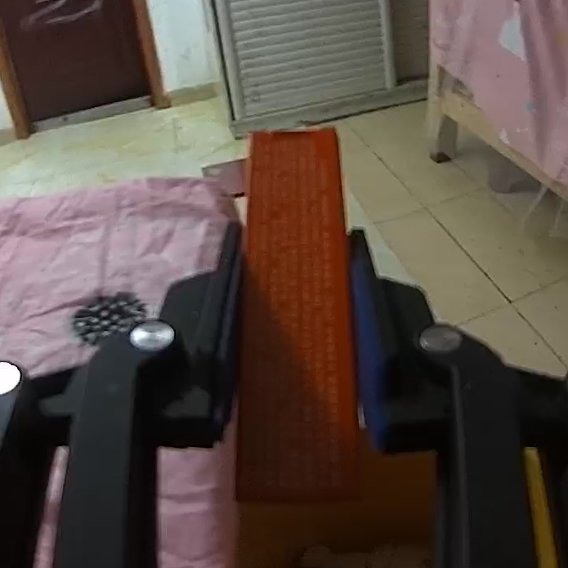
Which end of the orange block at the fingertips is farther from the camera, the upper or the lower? the upper end
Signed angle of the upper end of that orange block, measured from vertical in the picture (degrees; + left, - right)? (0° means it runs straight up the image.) -1
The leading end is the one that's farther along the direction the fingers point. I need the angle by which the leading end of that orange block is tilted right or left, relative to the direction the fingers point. 1° right
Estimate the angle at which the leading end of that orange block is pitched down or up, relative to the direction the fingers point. 31° up
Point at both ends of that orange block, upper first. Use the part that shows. x=297, y=128 and x=294, y=502
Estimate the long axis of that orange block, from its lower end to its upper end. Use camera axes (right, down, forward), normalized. (0.02, -0.90, 0.43)
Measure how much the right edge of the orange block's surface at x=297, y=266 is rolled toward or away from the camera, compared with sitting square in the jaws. 2° toward the camera
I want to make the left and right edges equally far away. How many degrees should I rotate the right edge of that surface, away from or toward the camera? turn it 2° away from the camera
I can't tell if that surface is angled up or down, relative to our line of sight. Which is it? up
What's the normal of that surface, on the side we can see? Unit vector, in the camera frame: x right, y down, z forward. (-0.05, -0.41, -0.91)
